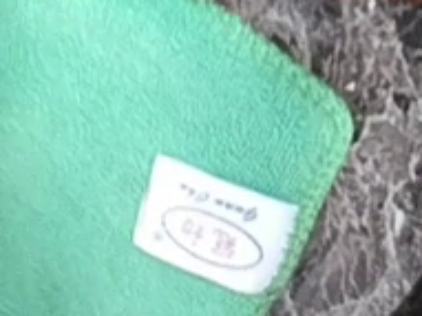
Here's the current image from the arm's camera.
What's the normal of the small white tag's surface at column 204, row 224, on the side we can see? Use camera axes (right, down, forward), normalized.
[-0.33, 0.17, -0.93]
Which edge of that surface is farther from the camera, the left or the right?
The left edge
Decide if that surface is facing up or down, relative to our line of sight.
Down
